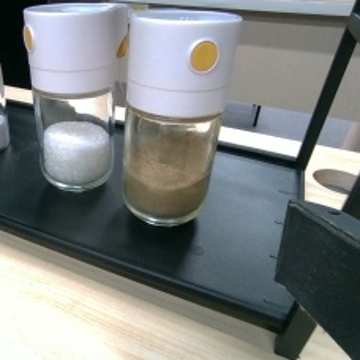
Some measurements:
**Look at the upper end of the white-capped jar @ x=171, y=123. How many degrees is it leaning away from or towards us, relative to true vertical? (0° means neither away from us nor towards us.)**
Towards us by 1 degree.

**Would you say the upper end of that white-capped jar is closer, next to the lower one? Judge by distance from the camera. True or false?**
True.

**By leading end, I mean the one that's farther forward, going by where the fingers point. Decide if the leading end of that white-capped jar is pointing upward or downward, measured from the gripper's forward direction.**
Downward.

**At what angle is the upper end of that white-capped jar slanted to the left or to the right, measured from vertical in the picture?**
To the right by 8 degrees.

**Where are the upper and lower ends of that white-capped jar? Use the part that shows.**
x=186, y=11 and x=157, y=224

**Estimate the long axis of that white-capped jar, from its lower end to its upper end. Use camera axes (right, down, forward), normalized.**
[0.14, -0.85, -0.50]

